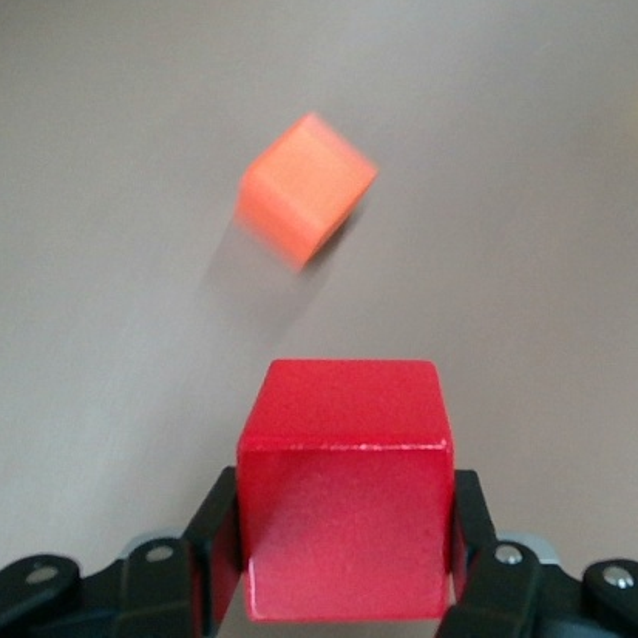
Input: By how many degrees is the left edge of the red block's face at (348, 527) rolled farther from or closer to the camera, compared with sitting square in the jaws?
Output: 0 deg
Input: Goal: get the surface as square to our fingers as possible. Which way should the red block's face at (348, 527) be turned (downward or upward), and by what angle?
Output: turn it 6 deg upward
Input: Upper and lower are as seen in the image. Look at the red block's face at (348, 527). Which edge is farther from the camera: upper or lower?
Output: the lower edge
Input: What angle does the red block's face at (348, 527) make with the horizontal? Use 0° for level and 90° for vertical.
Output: 35 deg
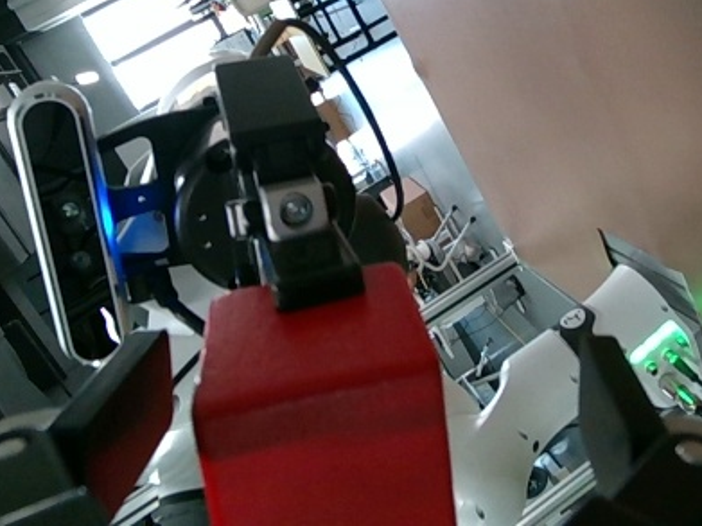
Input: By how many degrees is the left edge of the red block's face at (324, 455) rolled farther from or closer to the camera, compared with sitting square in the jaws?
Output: 11 deg closer to the camera
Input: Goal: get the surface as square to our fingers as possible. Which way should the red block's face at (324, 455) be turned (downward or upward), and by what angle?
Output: turn it 3 deg upward
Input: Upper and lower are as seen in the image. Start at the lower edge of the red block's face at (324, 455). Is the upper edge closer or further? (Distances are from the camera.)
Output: closer
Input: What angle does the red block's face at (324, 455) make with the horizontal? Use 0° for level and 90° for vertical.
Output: 83 deg
